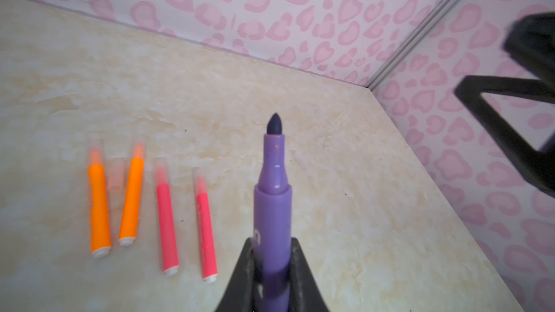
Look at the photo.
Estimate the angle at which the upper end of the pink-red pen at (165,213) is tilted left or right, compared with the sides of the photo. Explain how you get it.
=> Ends: upper (160,158); lower (171,275)
Result: left by 6 deg
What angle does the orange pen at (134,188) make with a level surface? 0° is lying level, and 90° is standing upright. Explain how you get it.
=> Ends: upper (140,137); lower (127,245)
Axis, lower to upper (right, down, forward): (-0.29, -0.83, 0.47)
Up: (0.43, -0.53, -0.73)
Result: 2 deg
